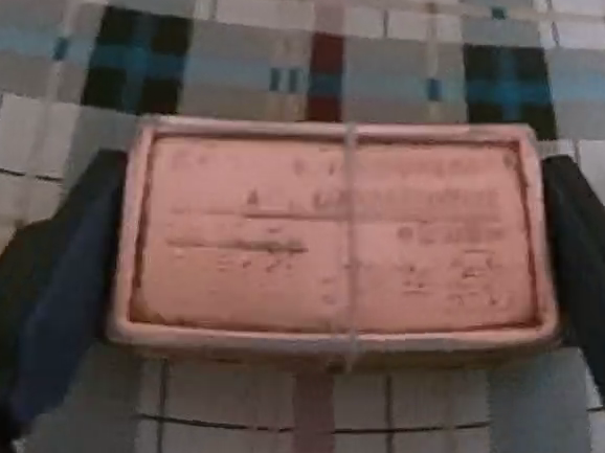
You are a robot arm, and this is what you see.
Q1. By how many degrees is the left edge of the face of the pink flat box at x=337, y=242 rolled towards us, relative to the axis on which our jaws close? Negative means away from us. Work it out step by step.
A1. Normal (right, down, forward): [0.01, -0.28, -0.96]
Line between the fingertips: [1.00, 0.01, -0.03]
Result: 2

